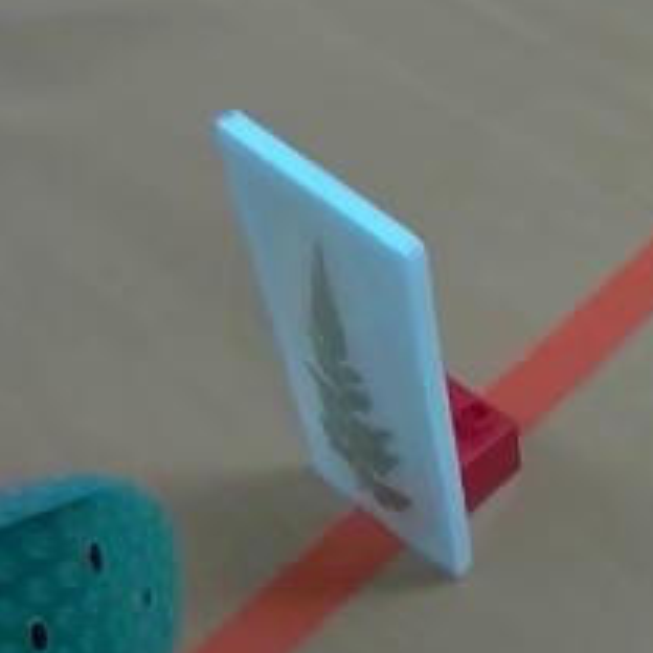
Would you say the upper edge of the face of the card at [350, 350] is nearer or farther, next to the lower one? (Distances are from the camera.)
nearer
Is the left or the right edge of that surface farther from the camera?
left
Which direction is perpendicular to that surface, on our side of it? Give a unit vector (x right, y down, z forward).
x=-0.76, y=0.52, z=-0.40
